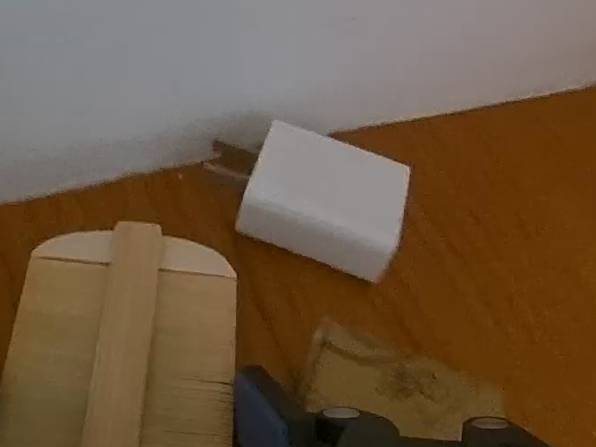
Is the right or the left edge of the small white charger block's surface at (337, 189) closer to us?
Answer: Left
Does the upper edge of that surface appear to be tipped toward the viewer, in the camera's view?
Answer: No
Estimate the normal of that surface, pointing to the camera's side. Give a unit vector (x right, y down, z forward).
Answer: [0.27, -0.53, -0.81]
